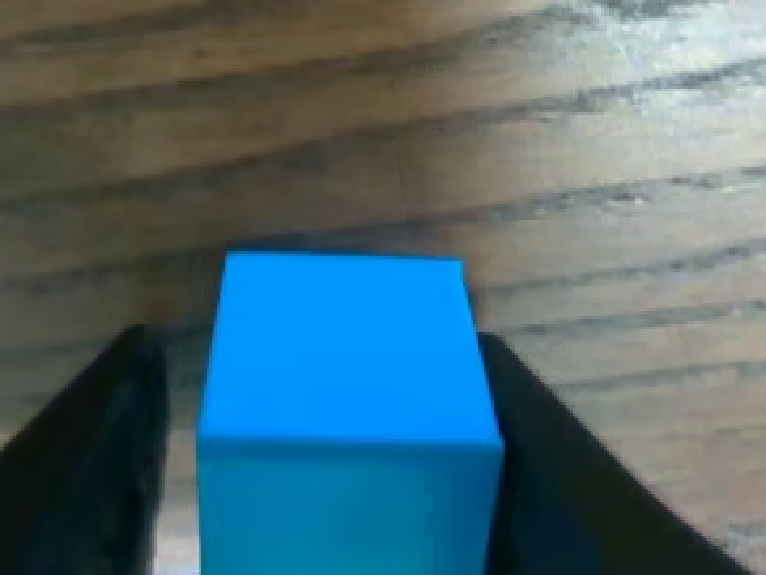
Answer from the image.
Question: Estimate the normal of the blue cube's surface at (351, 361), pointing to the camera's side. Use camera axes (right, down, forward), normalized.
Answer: (0.10, -0.78, -0.62)

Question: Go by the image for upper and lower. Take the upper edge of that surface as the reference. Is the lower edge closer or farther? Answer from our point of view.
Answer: closer

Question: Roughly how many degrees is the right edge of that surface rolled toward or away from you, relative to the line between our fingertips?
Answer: 2° away from me

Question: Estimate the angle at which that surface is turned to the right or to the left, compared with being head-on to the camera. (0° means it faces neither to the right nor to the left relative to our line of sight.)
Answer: 7° to the right

